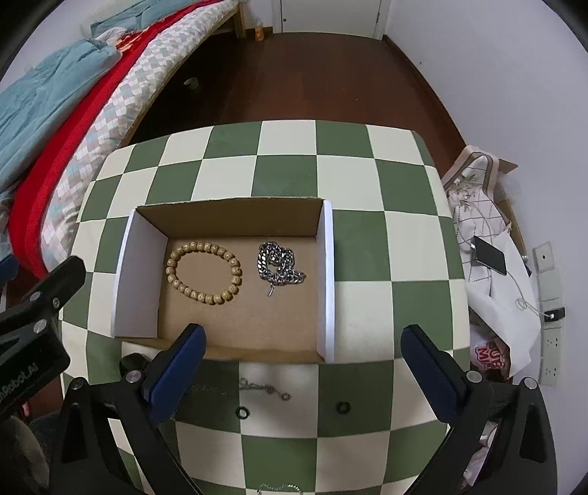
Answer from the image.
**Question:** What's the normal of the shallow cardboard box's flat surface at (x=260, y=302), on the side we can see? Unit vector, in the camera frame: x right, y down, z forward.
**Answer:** [-0.02, -0.32, -0.95]

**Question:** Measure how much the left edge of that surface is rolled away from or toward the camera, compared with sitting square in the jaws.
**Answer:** 1 deg toward the camera.

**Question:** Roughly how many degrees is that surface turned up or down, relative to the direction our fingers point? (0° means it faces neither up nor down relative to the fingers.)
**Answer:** 31 deg up.

